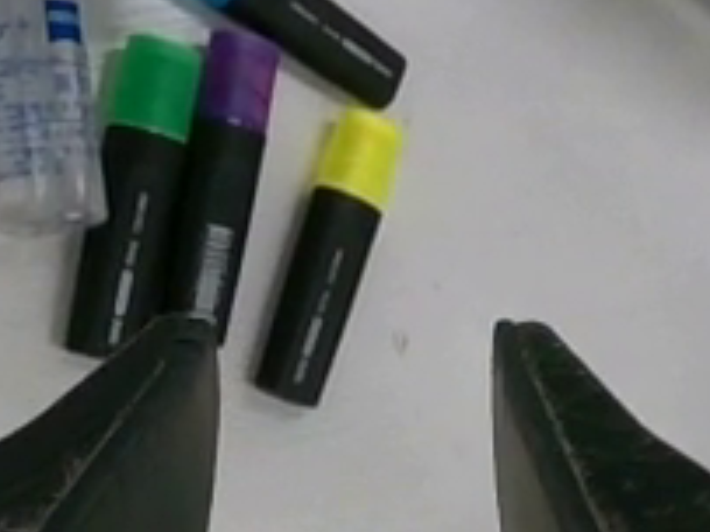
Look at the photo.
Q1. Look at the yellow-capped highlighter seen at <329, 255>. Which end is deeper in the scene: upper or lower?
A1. upper

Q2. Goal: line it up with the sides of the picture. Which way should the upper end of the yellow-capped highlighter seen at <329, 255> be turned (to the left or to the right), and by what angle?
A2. turn it 18 degrees left

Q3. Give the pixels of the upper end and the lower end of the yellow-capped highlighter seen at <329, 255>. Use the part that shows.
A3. <374, 113> and <284, 399>

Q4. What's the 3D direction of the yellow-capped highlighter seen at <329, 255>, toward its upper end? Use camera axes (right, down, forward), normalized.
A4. [0.29, -0.92, 0.25]

